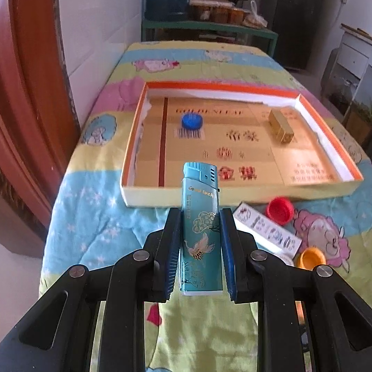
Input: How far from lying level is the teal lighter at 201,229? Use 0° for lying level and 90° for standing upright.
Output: 14°.
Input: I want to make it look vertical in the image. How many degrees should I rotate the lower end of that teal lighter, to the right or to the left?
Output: Turn it 1° to the left.
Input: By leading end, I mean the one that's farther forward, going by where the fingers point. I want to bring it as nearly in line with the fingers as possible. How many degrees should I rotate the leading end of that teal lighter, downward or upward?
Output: Turn it 44° downward.
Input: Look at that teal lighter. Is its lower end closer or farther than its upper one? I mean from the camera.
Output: Closer.
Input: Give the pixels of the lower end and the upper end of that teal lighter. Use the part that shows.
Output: 202,295 and 200,162
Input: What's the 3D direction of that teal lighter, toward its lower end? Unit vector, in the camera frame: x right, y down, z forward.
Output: x=-0.02, y=0.92, z=-0.40
